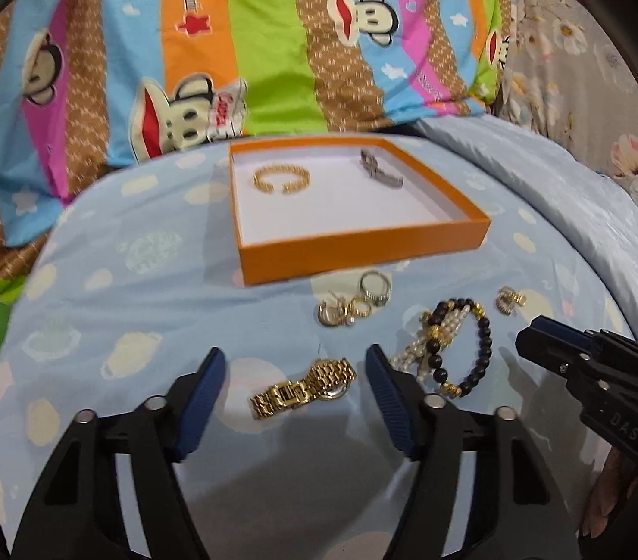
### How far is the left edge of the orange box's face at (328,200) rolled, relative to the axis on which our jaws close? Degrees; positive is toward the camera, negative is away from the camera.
-1

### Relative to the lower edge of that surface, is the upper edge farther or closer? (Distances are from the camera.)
Farther

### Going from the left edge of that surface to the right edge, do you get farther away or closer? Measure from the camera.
Farther away

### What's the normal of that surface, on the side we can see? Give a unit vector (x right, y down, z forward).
(0.08, -0.66, -0.75)

